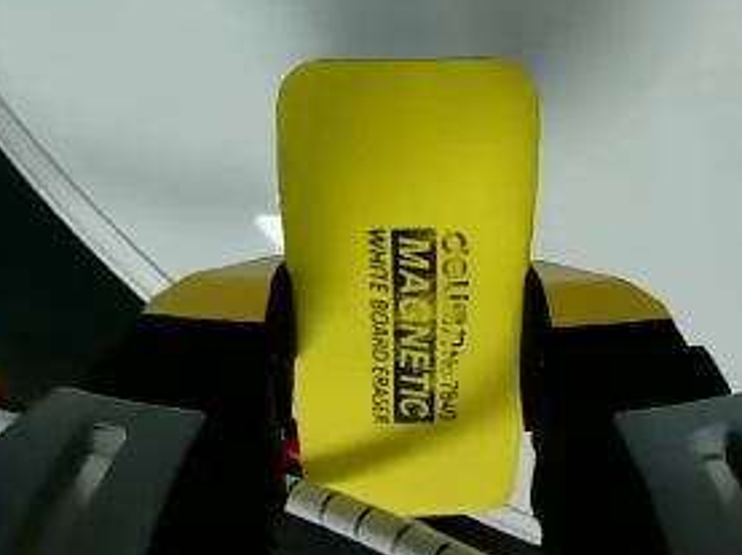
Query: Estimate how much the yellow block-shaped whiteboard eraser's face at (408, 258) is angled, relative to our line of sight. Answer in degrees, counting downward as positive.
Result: 19
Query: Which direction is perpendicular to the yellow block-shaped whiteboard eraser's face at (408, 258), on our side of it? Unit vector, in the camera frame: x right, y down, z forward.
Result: x=-0.05, y=0.36, z=-0.93
